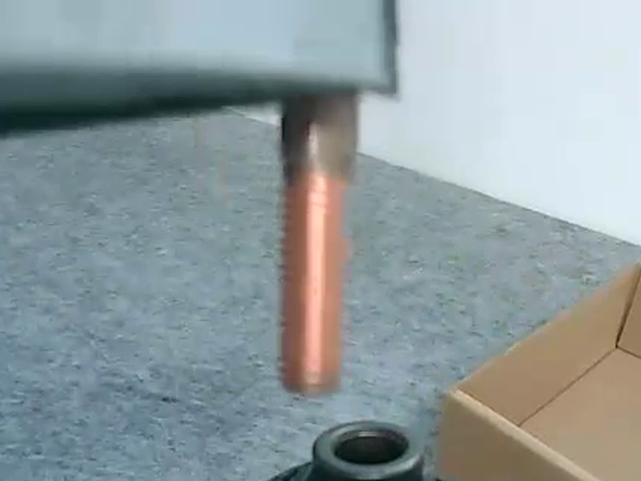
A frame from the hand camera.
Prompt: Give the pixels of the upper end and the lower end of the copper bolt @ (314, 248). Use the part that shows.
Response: (320, 92) and (308, 393)

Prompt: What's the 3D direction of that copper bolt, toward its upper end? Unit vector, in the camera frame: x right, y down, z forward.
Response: x=0.05, y=-0.95, z=0.30

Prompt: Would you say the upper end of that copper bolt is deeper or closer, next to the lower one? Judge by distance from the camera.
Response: deeper

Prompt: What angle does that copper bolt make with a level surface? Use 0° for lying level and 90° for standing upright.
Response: 46°

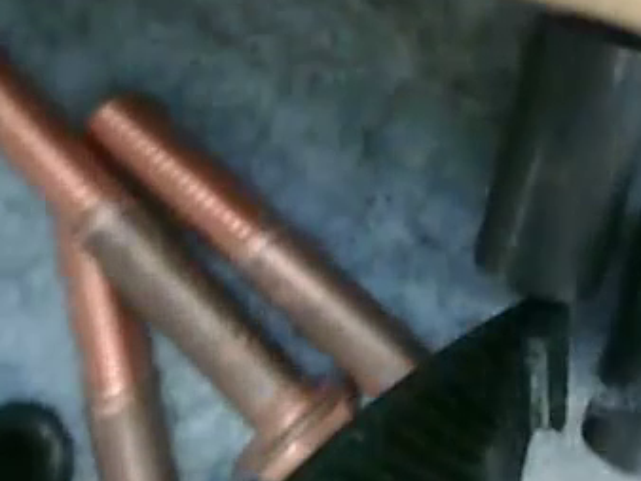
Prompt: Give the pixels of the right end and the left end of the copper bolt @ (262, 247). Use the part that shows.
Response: (404, 377) and (105, 103)

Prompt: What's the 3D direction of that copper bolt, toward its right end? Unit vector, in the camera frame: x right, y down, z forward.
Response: x=0.71, y=0.70, z=-0.08

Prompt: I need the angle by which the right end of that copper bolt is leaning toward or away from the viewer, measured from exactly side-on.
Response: 7° toward

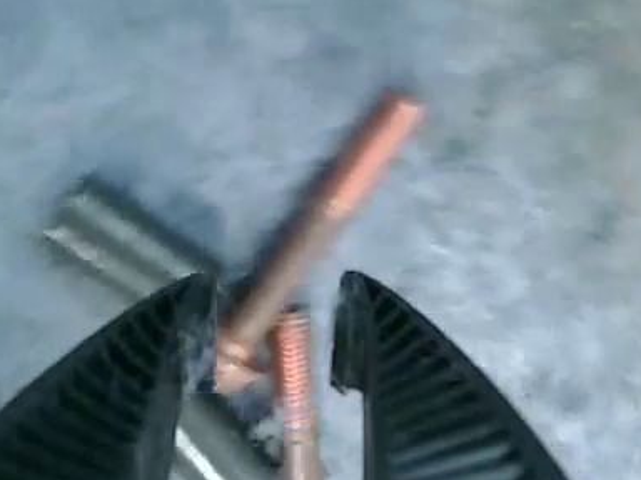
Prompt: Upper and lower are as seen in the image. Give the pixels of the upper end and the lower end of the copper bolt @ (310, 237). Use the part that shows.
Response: (407, 96) and (210, 383)

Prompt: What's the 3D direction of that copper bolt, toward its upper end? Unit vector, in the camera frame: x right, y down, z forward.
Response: x=0.57, y=-0.82, z=-0.08

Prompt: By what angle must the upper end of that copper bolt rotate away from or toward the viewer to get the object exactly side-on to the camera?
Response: turn it 5° away from the viewer

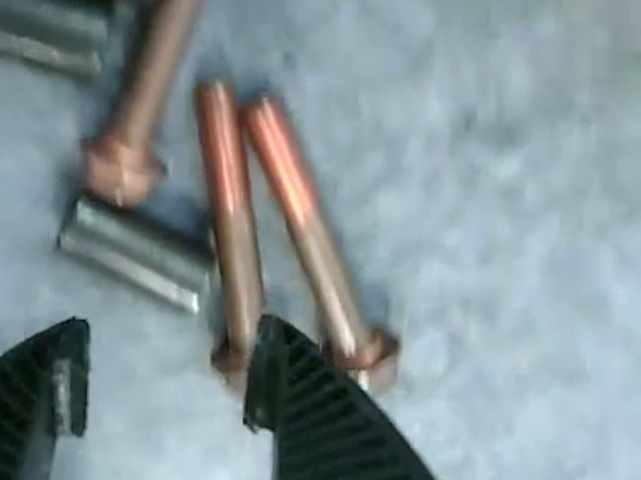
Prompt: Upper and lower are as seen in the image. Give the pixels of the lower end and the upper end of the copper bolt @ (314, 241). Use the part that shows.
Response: (376, 392) and (256, 98)

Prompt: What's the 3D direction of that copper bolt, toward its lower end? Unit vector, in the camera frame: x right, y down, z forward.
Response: x=0.32, y=0.84, z=0.45

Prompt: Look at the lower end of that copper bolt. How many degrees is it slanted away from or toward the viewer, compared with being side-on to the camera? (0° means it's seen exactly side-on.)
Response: 28° away

